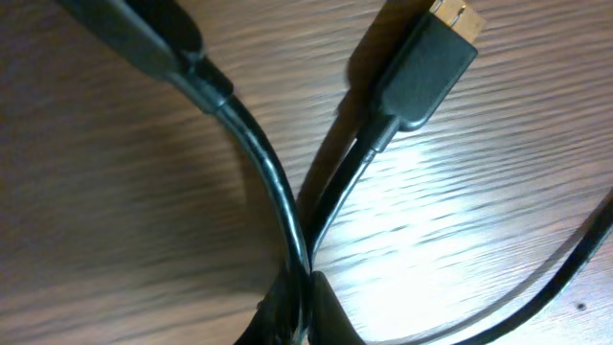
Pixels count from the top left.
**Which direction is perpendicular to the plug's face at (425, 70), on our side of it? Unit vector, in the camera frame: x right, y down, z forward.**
(0.10, 0.31, -0.95)

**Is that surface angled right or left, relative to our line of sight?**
right

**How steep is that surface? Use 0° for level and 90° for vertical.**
13°

